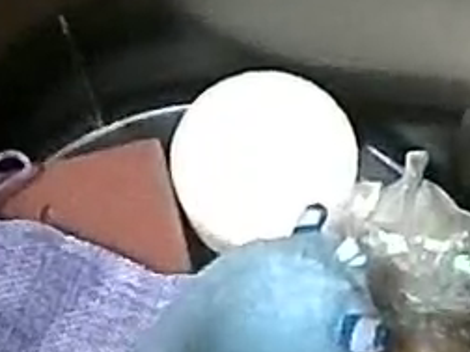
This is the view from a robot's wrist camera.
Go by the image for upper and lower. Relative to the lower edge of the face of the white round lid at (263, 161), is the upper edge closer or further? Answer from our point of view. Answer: Further
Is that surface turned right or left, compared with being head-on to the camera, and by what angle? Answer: Left by 6°
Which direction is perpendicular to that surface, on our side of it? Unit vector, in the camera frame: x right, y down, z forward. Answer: (-0.12, -0.27, -0.96)
